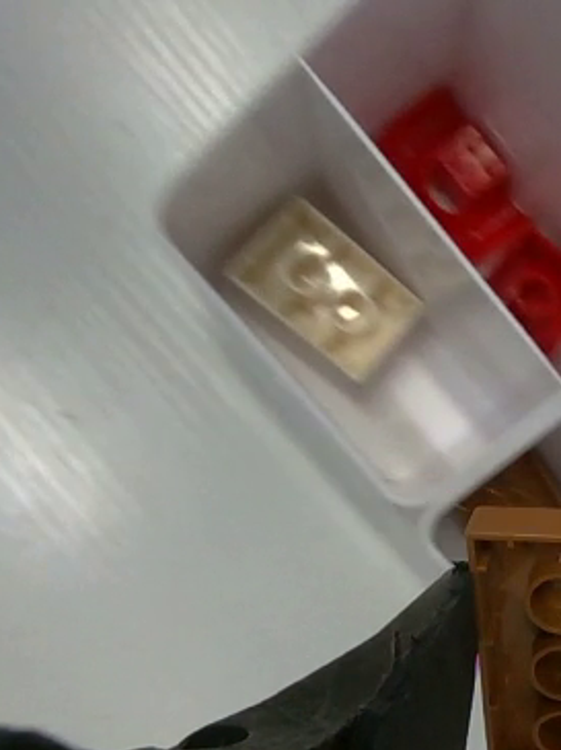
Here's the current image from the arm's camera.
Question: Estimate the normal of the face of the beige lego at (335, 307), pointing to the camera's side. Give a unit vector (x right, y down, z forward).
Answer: [-0.02, 0.07, -1.00]

